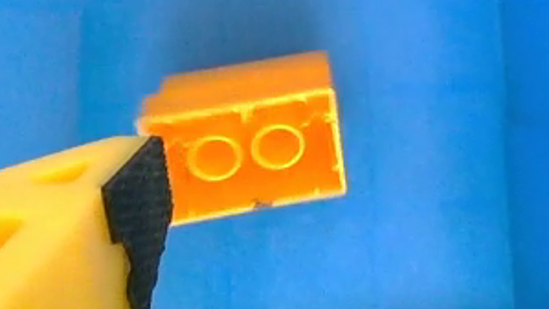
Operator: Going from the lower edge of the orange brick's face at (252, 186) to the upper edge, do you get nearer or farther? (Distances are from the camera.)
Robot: Nearer
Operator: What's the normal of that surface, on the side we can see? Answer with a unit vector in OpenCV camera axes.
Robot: x=0.08, y=0.24, z=-0.97
